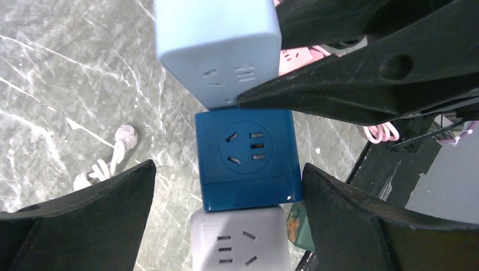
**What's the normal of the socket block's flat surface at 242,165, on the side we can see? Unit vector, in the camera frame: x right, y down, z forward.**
(-0.08, -0.11, -0.99)

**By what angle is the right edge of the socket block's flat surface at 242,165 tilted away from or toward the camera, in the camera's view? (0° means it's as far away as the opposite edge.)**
4 degrees toward.

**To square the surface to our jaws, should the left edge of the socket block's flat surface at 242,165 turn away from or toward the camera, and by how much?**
Turn it 5 degrees toward the camera.

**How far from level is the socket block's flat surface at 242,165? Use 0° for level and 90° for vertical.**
15 degrees.

